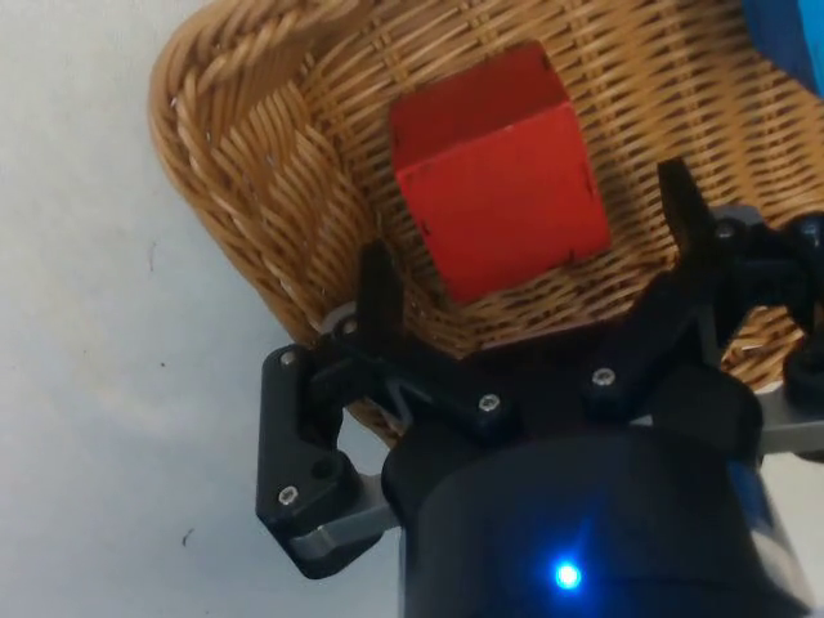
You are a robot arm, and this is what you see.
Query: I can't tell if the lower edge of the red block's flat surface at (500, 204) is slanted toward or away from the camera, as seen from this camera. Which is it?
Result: away
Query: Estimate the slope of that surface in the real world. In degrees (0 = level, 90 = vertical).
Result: 1°
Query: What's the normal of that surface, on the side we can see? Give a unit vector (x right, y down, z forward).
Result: (0.01, 0.59, -0.80)
